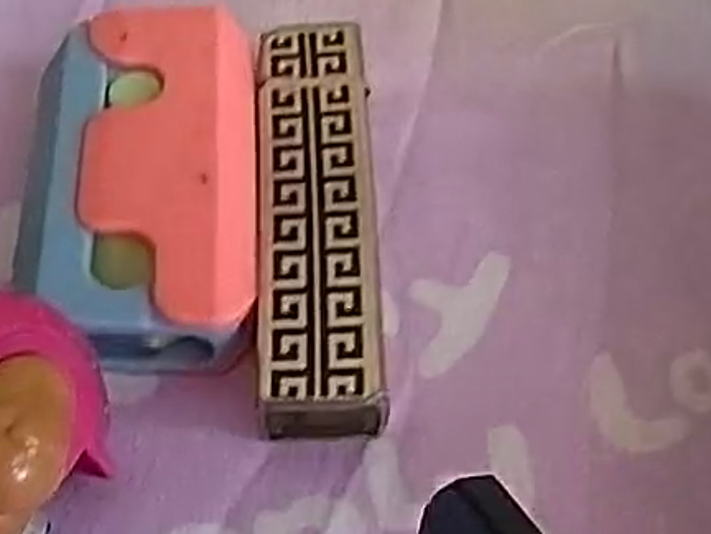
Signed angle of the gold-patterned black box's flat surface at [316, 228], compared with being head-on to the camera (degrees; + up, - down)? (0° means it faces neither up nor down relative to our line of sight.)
34
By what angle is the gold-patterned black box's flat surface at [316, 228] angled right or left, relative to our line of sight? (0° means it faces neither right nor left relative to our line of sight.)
left by 3°
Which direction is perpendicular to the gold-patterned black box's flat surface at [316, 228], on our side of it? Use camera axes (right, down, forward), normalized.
(-0.01, -0.52, -0.85)
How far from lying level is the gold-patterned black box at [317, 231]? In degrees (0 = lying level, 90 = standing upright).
1°
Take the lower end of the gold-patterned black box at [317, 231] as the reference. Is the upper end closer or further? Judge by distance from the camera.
further
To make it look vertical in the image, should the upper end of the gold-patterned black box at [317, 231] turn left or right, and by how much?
turn it right by 3°
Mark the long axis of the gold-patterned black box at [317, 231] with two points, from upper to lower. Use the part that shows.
[303, 24] and [322, 437]
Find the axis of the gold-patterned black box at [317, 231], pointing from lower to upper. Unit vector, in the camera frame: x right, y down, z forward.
(-0.06, -0.85, 0.52)
